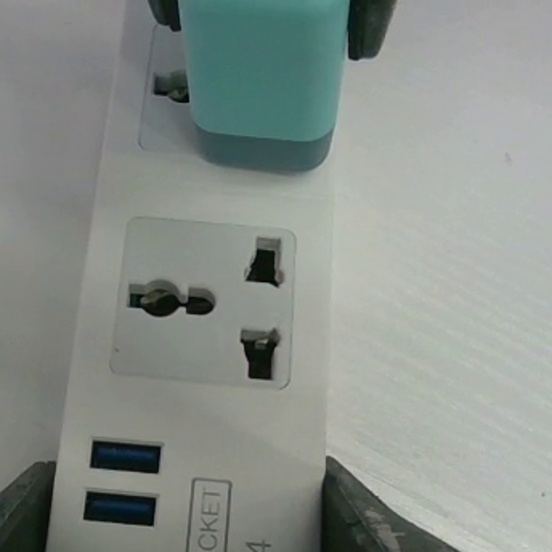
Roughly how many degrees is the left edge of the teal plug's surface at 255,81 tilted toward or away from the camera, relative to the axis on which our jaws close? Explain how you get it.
Normal (right, down, forward): x=-0.19, y=0.83, z=-0.53
Line between the fingertips: x=0.99, y=0.00, z=0.12
Result: 15 degrees away
